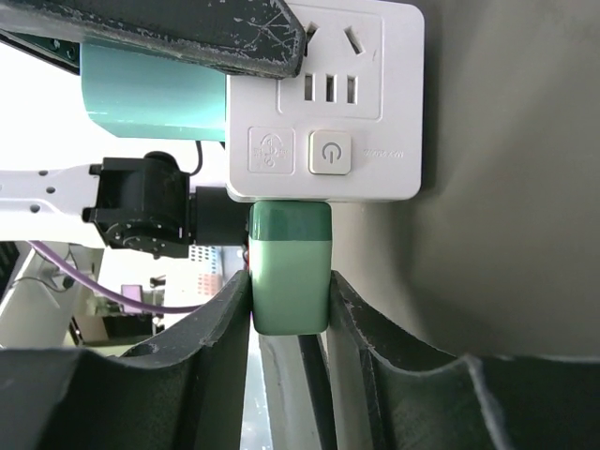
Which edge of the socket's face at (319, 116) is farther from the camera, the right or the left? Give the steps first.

Normal (right, down, forward): x=0.12, y=0.08, z=-0.99
Result: Right.

